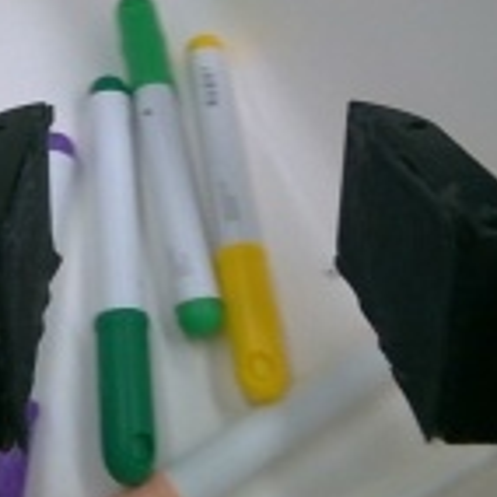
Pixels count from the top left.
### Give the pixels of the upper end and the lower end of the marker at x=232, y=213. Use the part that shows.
x=198, y=36 and x=268, y=402

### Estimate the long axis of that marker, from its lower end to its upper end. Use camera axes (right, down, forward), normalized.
[-0.17, -0.90, 0.40]

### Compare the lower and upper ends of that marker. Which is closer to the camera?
Lower.

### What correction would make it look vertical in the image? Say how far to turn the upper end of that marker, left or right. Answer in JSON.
{"turn": "right", "degrees": 11}

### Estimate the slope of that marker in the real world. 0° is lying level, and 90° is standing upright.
4°.

